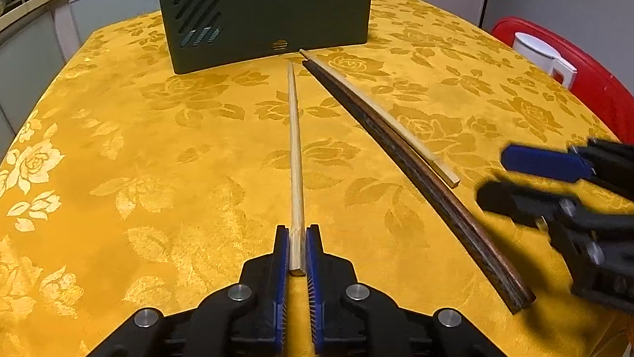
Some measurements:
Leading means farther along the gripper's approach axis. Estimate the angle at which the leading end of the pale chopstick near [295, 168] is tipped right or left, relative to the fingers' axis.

1 degree left

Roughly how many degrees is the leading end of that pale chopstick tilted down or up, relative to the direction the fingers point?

28 degrees up

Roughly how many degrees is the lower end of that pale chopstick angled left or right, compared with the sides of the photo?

2 degrees right

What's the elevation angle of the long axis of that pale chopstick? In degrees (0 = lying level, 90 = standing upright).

1 degree

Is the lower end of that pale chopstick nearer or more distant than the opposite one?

nearer

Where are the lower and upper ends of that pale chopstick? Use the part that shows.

[299, 275] and [292, 61]

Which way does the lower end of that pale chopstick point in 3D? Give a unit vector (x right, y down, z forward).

x=0.07, y=0.73, z=-0.68

